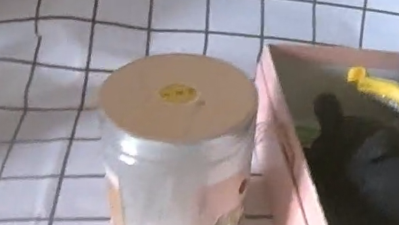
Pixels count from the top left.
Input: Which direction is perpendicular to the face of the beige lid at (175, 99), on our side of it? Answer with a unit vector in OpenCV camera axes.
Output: x=0.04, y=-0.76, z=-0.65
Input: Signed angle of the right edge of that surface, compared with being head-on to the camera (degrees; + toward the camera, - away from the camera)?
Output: 0
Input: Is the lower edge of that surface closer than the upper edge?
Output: yes
